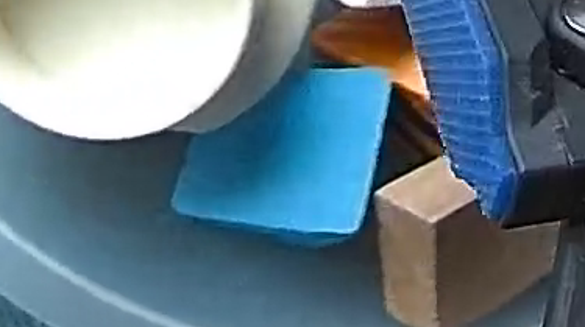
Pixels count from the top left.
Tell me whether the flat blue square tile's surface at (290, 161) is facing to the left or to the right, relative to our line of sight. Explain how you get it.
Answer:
Normal (right, down, forward): x=-0.41, y=-0.13, z=-0.90
Result: To the left.
